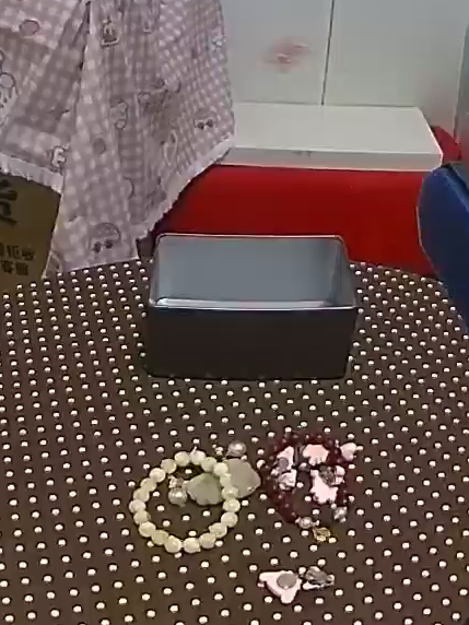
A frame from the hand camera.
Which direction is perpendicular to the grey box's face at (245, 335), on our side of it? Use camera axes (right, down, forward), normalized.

x=0.01, y=0.63, z=-0.77

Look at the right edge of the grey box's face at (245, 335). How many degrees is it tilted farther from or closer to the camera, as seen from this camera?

2 deg farther from the camera

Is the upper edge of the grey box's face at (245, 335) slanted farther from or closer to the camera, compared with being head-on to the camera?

closer to the camera

